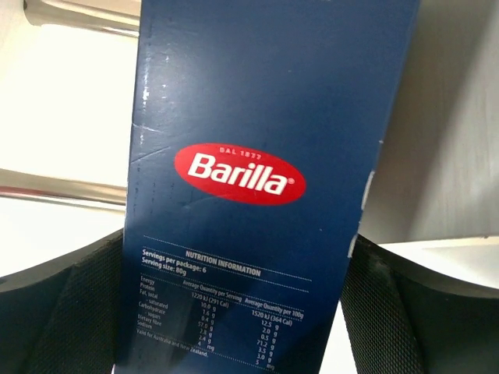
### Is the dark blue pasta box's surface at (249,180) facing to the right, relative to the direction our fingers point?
nope

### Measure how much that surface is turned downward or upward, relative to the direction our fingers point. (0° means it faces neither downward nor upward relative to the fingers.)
39 degrees up

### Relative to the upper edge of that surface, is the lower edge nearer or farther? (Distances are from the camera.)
farther

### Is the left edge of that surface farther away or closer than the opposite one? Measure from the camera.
farther away

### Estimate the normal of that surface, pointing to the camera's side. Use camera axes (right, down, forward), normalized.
[-0.20, 0.18, -0.96]

